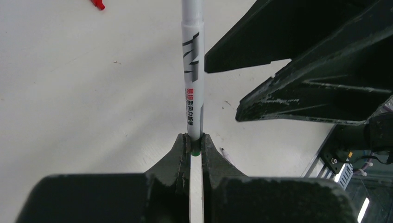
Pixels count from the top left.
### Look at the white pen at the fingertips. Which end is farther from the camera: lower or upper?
Lower.

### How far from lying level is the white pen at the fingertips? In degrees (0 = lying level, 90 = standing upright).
48°.

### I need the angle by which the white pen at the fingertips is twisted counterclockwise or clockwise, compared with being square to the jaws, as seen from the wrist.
0°.

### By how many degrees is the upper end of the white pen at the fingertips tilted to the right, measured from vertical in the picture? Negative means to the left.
-1

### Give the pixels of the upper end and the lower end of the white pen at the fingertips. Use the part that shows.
(x=193, y=0) and (x=195, y=141)

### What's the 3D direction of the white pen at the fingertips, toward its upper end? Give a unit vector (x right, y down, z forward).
x=-0.01, y=-0.75, z=-0.66

